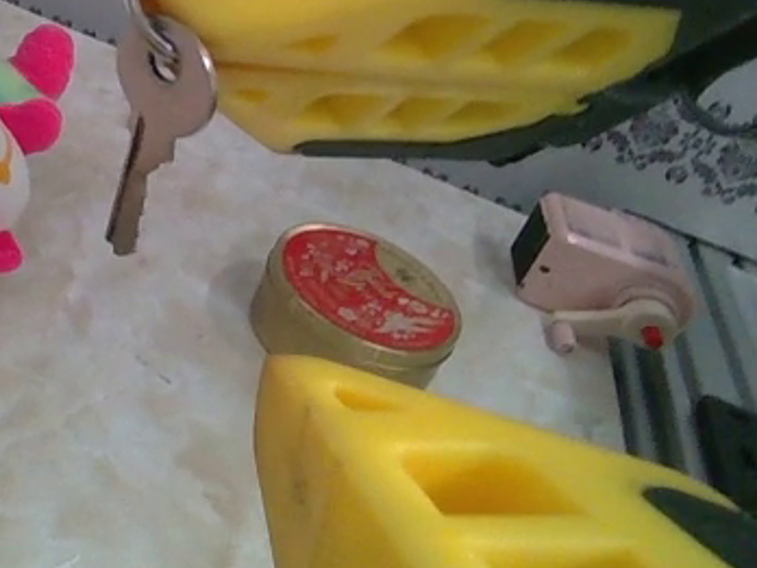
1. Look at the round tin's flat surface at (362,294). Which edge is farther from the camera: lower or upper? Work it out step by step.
Normal (right, down, forward): (0.35, -0.75, -0.55)
Result: upper
